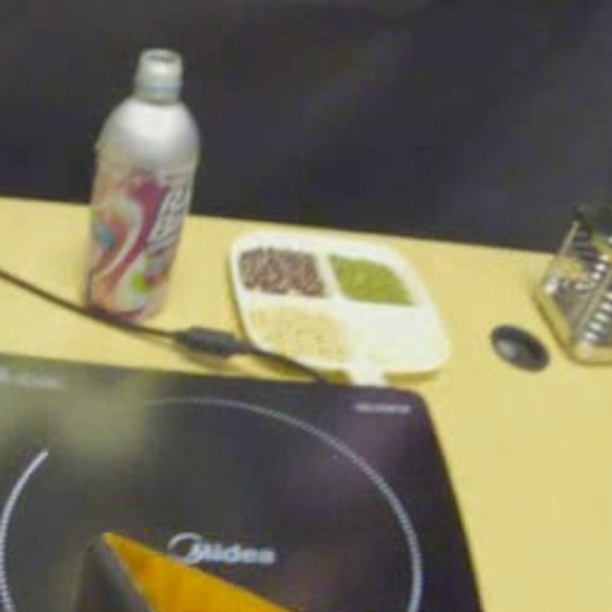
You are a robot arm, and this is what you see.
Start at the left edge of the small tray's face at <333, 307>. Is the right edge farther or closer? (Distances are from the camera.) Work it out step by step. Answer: Normal (right, down, forward): (0.24, -0.78, -0.58)
Result: Farther
